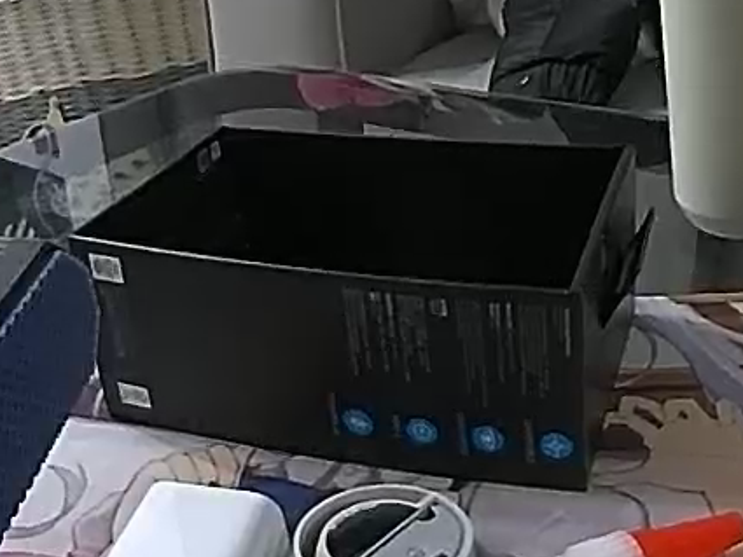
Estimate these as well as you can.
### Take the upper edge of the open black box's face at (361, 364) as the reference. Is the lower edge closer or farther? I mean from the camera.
farther

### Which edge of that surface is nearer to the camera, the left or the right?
right

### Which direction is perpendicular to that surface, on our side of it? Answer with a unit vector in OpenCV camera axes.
(-0.35, 0.45, -0.82)

